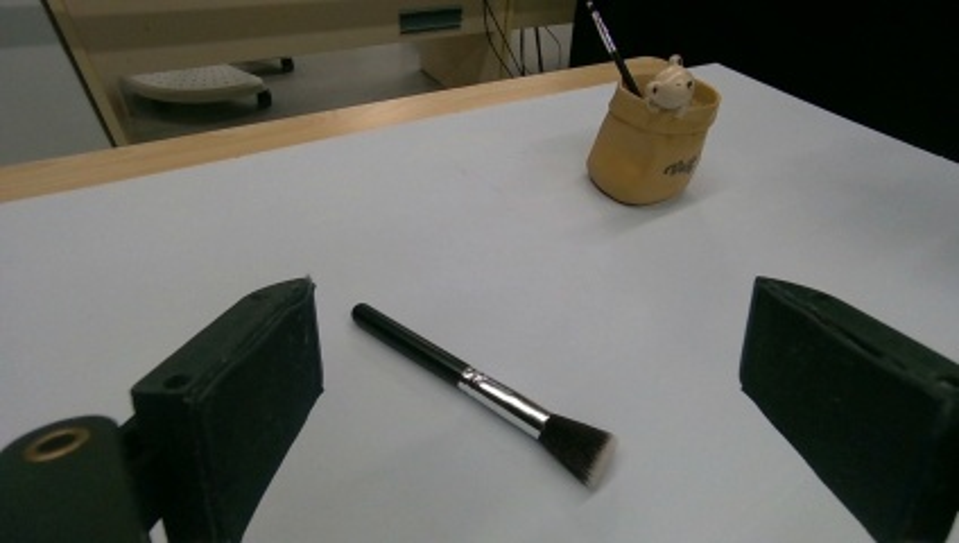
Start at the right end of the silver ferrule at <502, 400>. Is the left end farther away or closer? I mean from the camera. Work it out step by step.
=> Ends: left <461, 376>; right <544, 425>
Axis, right to left (right, down, forward): x=-0.82, y=-0.40, z=0.40
Result: Farther away
